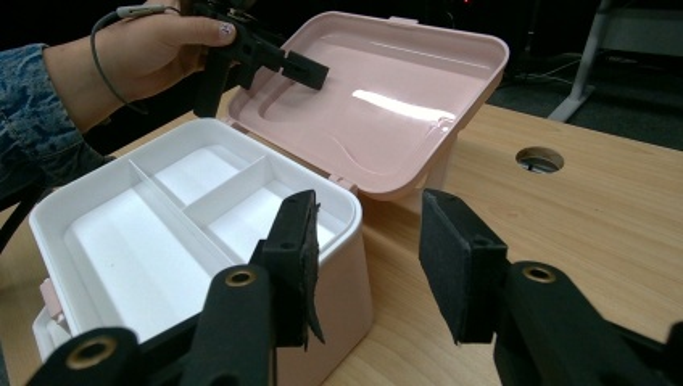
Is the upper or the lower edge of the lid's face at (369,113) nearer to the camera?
The lower edge

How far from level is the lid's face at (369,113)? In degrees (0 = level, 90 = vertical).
15 degrees

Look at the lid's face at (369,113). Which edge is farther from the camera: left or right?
The left edge

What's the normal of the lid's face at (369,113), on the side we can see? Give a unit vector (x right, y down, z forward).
(-0.29, -0.53, -0.80)

